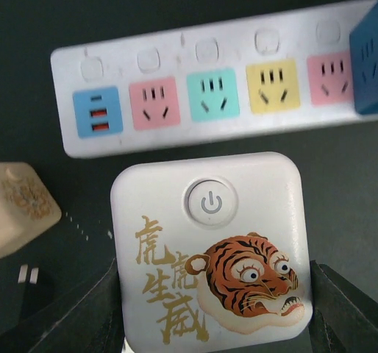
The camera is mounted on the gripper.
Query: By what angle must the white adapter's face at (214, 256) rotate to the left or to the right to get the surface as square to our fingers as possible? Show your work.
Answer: Normal (right, down, forward): (-0.04, -0.05, -1.00)
Fingers: (0.10, -0.42, 0.90)
Result: Turn it to the left by 4 deg
